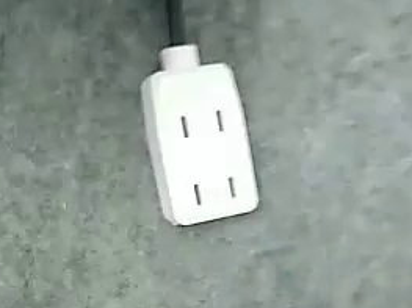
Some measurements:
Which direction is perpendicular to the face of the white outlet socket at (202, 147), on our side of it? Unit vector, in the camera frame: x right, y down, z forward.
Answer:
x=0.37, y=0.01, z=-0.93
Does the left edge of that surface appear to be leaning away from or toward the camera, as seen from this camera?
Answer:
Toward.
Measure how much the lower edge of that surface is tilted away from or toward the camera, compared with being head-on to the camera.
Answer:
0 degrees.
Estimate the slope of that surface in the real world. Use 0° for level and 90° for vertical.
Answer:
4 degrees.
